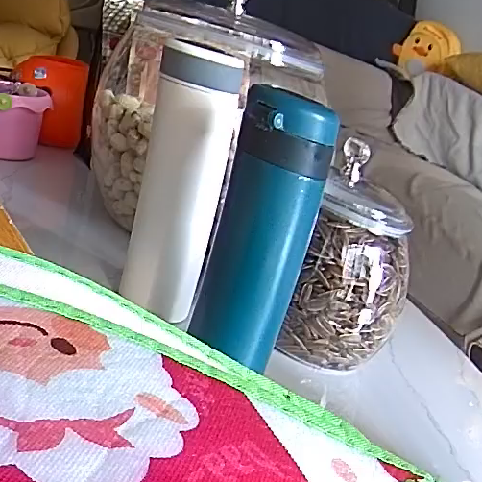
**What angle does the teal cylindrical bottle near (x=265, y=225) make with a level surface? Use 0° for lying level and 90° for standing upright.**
89°.

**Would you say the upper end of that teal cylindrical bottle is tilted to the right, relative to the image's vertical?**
Yes.

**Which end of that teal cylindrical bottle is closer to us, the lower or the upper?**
Upper.

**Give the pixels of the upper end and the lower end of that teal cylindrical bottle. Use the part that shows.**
(x=296, y=93) and (x=223, y=355)

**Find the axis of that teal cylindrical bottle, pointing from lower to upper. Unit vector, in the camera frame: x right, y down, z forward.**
(0.31, -0.91, -0.27)

